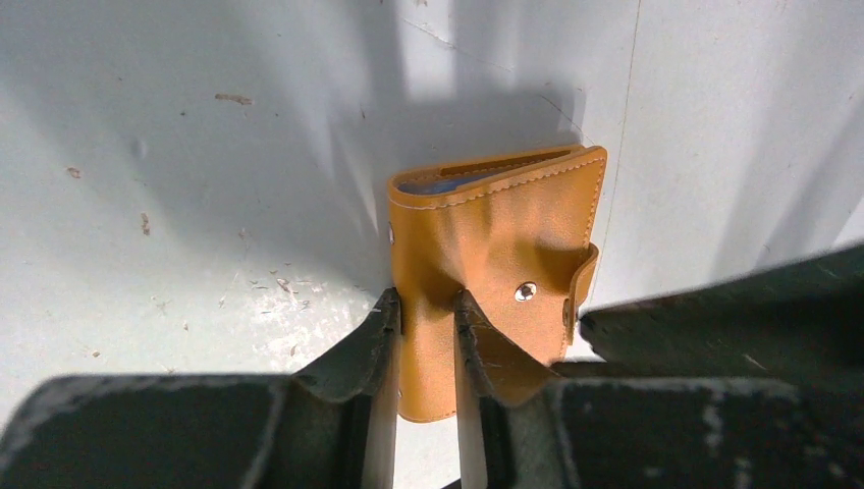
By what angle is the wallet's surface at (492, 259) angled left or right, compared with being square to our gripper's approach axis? Right by 27°
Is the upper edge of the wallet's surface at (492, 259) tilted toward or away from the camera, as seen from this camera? Toward the camera
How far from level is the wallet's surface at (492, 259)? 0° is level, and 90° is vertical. 1°
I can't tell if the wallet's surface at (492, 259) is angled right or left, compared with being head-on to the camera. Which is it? Right
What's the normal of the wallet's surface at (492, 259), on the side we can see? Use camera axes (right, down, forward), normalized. x=0.44, y=0.53, z=-0.73
